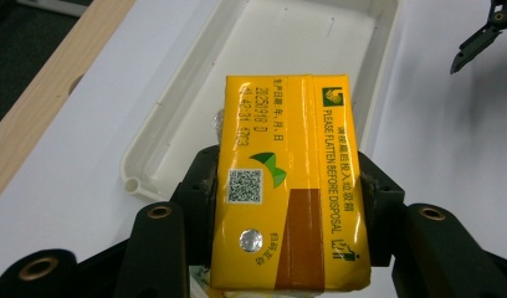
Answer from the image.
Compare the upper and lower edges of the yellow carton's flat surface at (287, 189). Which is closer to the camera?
the lower edge
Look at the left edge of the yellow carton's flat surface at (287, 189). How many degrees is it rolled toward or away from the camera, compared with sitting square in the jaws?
1 deg away from the camera
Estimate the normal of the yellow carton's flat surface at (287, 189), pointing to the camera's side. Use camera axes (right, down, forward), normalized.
[-0.02, -0.37, -0.93]
